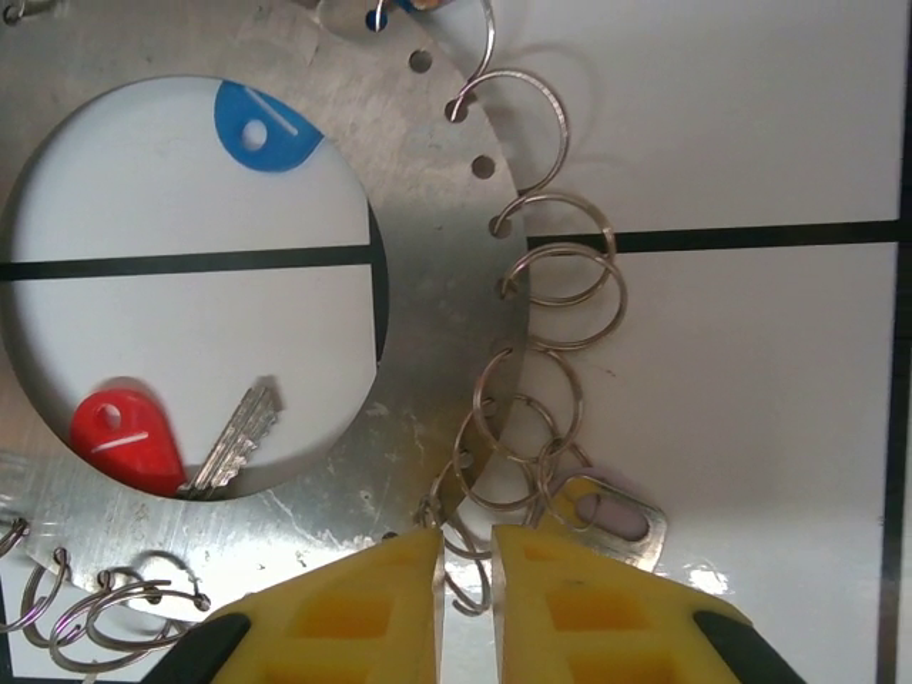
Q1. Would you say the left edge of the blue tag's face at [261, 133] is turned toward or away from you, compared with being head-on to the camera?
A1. away

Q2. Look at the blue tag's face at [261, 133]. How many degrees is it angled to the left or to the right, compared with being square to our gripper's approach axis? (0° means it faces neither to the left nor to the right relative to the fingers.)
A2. left by 8°

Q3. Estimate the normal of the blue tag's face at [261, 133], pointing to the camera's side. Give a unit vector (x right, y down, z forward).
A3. x=-0.15, y=0.12, z=-0.98

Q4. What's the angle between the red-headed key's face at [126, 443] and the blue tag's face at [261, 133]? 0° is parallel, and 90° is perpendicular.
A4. 7°

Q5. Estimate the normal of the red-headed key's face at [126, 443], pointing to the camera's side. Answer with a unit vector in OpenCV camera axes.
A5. x=-0.05, y=0.05, z=-1.00

